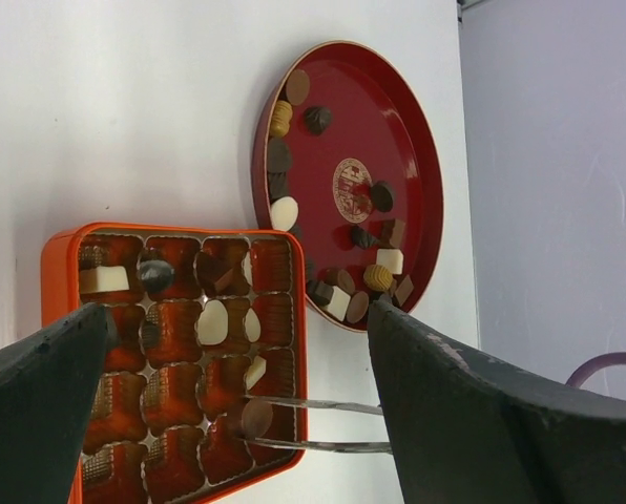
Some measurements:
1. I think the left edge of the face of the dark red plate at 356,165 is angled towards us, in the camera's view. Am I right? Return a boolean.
True
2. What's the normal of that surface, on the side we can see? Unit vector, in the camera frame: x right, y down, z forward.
[0.74, -0.05, -0.67]
